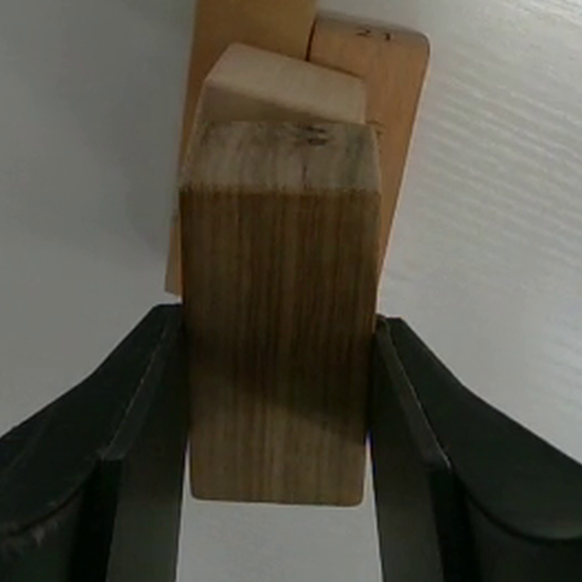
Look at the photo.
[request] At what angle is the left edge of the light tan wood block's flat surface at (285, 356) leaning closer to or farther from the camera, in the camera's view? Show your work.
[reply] Normal (right, down, forward): (-0.05, 0.46, -0.88)
Result: 4 deg farther
